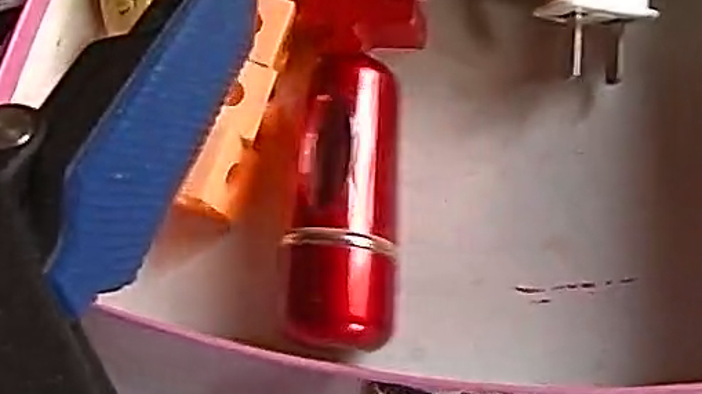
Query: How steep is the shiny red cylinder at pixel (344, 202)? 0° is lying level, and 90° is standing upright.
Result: 1 degree
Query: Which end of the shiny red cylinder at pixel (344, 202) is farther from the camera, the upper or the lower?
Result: upper
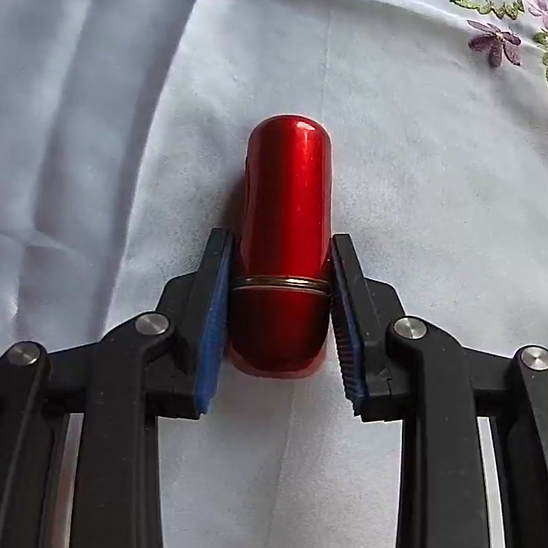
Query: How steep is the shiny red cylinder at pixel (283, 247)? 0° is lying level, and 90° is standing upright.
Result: 2 degrees
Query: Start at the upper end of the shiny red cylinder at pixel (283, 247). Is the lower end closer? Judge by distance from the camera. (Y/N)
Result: Y
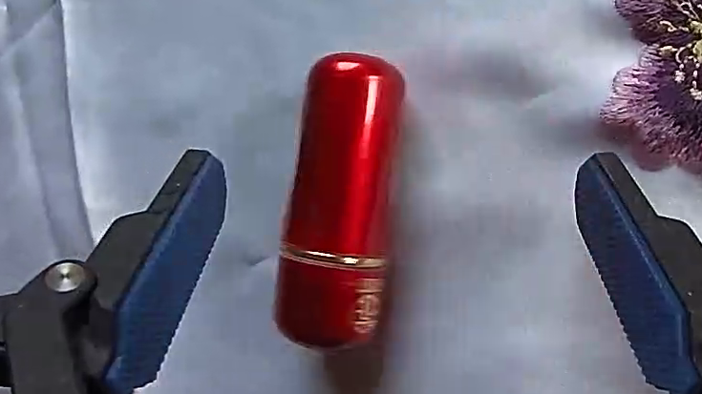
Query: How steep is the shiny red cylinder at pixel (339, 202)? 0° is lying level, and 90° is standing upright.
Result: 2 degrees
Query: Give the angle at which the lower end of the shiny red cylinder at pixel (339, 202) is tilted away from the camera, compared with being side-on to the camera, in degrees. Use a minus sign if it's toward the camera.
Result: 2
